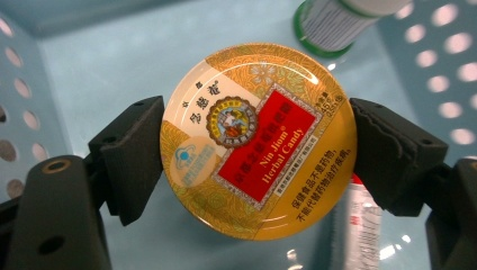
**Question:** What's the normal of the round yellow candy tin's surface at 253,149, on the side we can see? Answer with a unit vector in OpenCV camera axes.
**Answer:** x=0.02, y=-0.02, z=-1.00

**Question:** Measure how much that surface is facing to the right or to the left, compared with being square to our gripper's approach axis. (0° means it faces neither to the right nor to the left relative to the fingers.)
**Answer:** 1 deg to the right.

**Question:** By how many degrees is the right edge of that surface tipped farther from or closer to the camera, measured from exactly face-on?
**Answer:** 5 deg farther from the camera.

